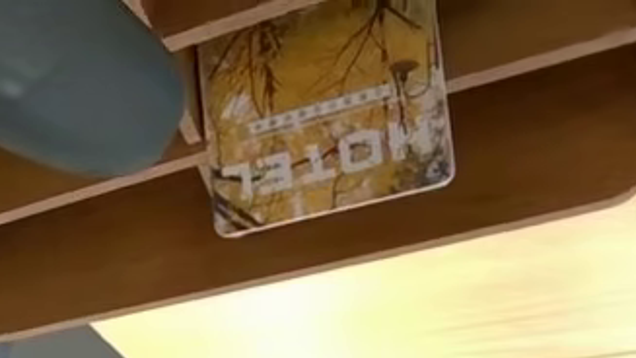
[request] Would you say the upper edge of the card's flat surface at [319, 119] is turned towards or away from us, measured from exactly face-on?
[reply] away
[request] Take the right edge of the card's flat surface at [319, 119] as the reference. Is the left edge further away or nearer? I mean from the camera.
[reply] further away
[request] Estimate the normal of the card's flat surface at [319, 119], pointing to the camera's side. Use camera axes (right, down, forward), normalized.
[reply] x=-0.30, y=-0.34, z=-0.89
